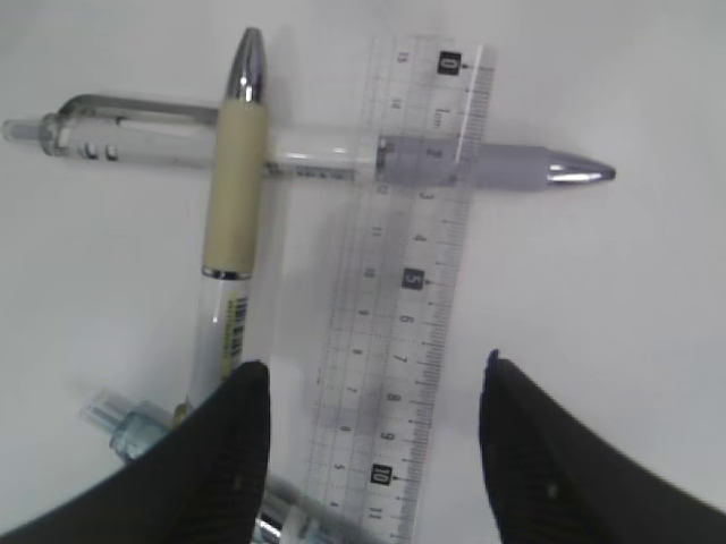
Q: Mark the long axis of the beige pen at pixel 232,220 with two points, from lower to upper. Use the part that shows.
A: 213,408 and 250,27
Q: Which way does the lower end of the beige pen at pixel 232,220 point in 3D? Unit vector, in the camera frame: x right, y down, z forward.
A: [-0.12, 0.98, 0.13]
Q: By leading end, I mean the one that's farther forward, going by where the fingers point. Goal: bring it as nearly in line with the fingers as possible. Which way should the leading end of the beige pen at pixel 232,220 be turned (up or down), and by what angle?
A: turn it down by 74°
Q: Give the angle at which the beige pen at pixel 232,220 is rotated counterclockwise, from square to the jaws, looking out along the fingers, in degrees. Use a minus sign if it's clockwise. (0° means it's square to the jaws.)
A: -7
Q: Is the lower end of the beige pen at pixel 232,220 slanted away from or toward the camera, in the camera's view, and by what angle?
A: away by 4°
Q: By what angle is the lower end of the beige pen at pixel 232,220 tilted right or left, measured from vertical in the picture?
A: left by 6°
